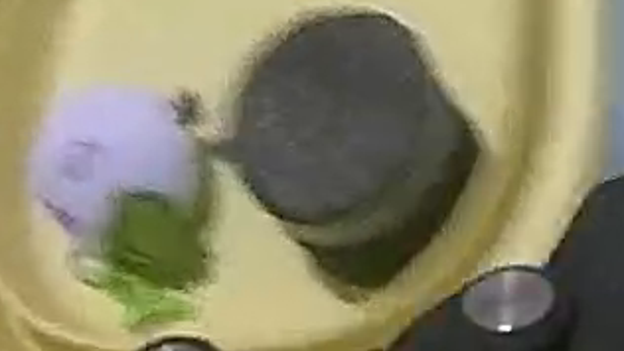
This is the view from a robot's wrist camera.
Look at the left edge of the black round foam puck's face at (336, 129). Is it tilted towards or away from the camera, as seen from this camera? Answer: Away
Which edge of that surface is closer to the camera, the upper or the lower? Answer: Lower
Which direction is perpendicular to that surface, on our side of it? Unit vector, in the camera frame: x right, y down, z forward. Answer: [-0.41, -0.44, -0.80]
